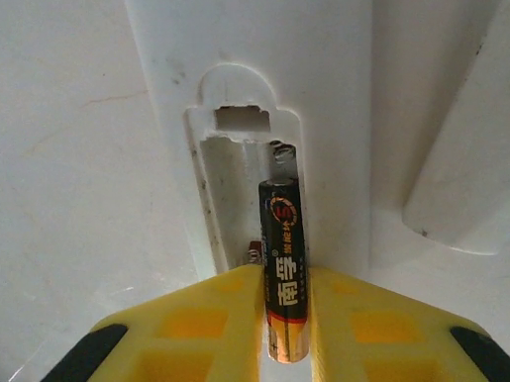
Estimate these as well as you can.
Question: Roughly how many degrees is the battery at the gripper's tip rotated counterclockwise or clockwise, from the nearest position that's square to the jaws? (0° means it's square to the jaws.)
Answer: Counterclockwise by 3 degrees.

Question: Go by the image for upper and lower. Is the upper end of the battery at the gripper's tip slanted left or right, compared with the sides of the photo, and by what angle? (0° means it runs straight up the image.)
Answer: Left by 3 degrees.

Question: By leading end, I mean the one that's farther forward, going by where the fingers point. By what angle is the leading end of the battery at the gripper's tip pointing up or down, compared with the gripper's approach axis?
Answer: Up by 75 degrees.

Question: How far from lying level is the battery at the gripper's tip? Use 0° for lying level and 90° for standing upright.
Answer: 18 degrees.

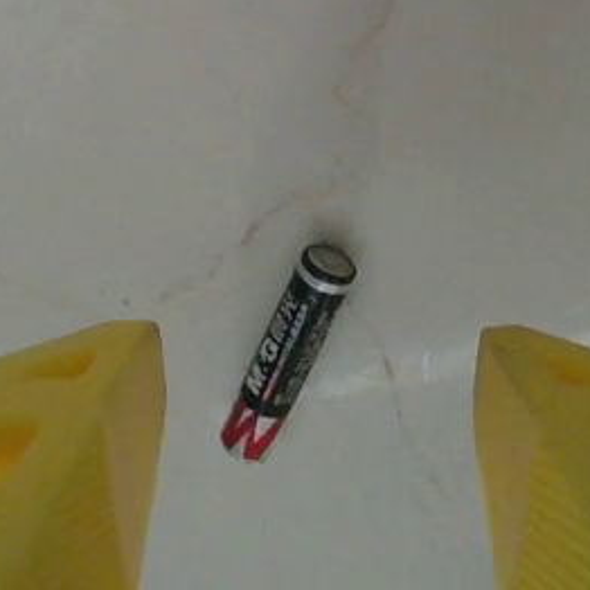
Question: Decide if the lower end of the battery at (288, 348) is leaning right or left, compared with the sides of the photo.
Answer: Left.

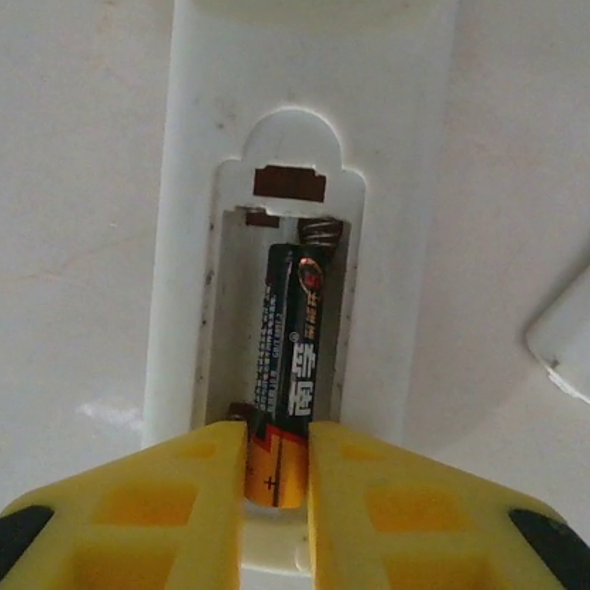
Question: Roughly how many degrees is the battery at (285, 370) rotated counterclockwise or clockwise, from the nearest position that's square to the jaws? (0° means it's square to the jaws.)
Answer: Clockwise by 7 degrees.

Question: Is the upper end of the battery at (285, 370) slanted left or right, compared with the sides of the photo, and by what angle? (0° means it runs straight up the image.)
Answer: Right by 6 degrees.

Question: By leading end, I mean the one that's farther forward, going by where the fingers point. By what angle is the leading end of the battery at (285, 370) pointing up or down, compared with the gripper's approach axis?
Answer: Up by 58 degrees.

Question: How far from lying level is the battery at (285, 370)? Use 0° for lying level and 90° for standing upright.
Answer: 12 degrees.

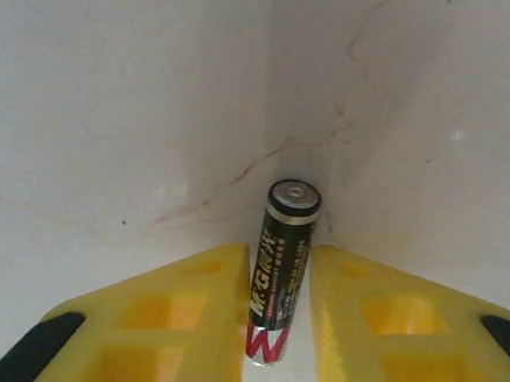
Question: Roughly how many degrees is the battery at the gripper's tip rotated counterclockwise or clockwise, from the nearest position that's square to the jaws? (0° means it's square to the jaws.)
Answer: Clockwise by 8 degrees.

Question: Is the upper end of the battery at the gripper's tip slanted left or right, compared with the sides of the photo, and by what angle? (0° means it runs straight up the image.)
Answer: Right by 11 degrees.

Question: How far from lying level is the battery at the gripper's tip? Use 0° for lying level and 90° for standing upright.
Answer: 0 degrees.

